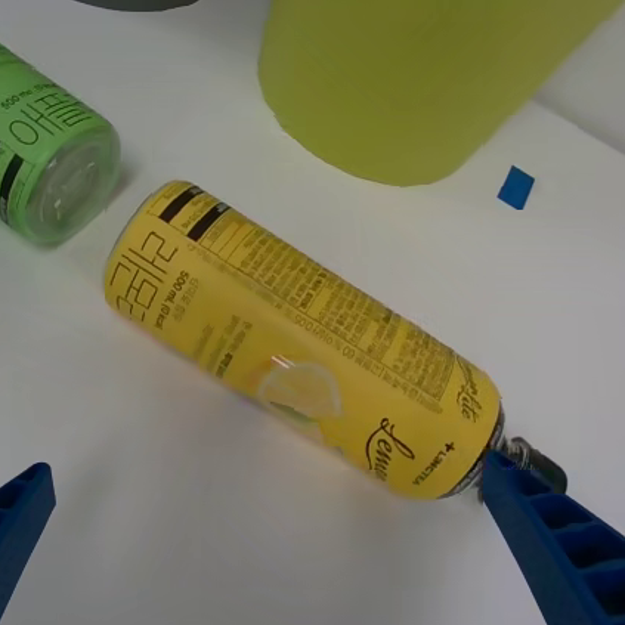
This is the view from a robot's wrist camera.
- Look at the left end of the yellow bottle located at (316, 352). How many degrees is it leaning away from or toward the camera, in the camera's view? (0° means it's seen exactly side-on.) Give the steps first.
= Ends: left (126, 227); right (522, 486)
Axis, right to left (right, down, forward): [-0.84, -0.55, -0.03]
Result: 5 degrees toward
